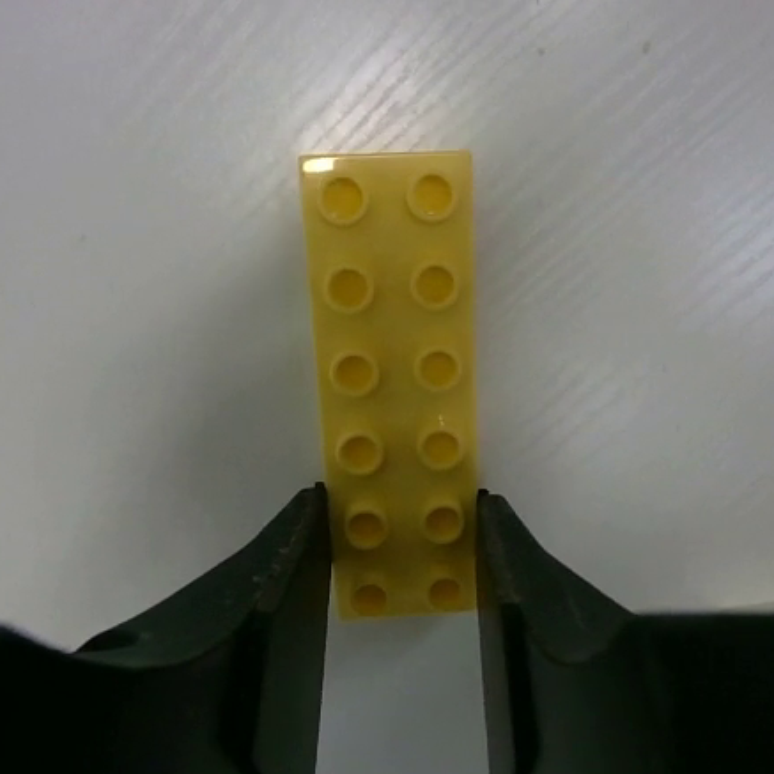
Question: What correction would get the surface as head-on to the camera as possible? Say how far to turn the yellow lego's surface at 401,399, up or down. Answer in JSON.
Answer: {"turn": "up", "degrees": 15}

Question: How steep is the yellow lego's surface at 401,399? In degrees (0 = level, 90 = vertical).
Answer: 1 degree

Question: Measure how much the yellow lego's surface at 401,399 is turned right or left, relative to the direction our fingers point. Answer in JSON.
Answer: {"direction": "right", "degrees": 6}

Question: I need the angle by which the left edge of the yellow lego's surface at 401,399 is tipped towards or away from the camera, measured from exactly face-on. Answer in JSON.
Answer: {"direction": "towards", "degrees": 2}

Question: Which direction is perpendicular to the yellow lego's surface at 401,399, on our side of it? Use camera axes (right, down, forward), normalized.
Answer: x=0.02, y=0.23, z=-0.97

